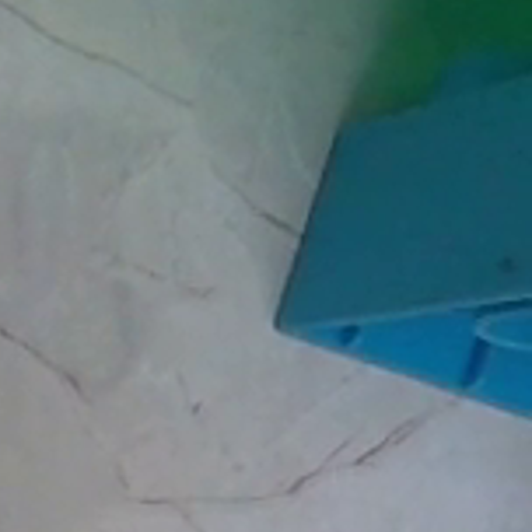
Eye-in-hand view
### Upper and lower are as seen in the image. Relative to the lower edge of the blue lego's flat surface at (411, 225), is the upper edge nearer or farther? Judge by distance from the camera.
farther

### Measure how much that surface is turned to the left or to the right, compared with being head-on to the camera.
43 degrees left

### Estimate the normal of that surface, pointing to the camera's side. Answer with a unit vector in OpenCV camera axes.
(-0.70, -0.28, -0.66)

